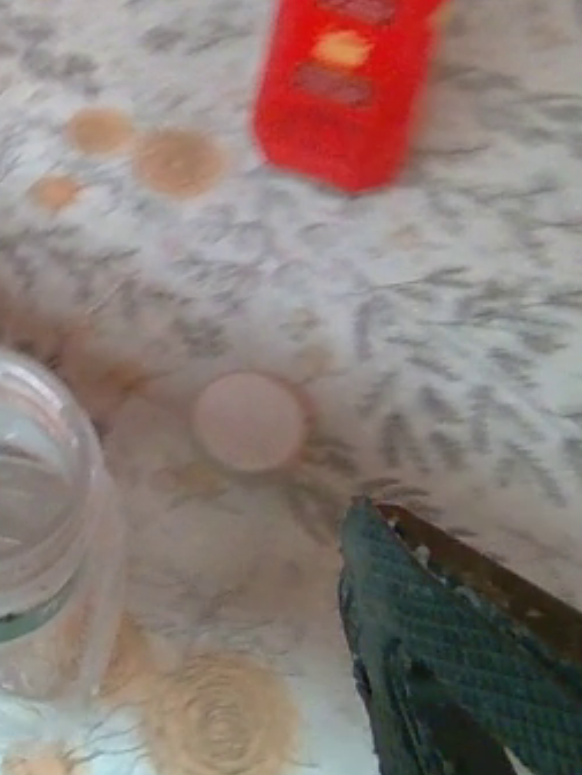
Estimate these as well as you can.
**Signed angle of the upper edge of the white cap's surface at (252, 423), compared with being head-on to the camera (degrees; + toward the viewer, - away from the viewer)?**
-24

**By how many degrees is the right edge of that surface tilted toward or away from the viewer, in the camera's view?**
6 degrees away from the viewer.

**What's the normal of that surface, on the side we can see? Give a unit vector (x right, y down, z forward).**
x=0.13, y=-0.43, z=-0.89

